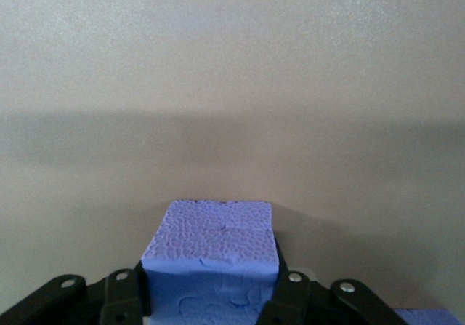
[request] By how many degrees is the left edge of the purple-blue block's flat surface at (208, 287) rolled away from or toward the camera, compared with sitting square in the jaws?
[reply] 1° away.
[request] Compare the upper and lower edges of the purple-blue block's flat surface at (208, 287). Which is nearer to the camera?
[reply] Upper.
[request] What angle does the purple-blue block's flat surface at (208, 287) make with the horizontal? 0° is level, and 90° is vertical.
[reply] 2°.
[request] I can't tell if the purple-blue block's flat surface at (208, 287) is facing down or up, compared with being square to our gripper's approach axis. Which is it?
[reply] Down.
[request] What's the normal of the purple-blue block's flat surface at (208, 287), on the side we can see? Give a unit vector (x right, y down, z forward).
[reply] x=-0.03, y=0.26, z=-0.96
